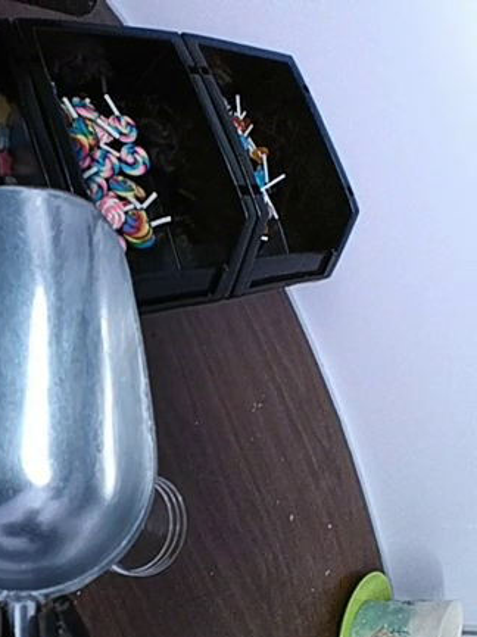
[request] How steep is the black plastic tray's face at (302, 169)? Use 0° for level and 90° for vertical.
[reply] 85°
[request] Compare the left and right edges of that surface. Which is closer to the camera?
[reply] right
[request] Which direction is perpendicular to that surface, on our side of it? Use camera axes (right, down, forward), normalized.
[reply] (-0.68, 0.16, -0.71)
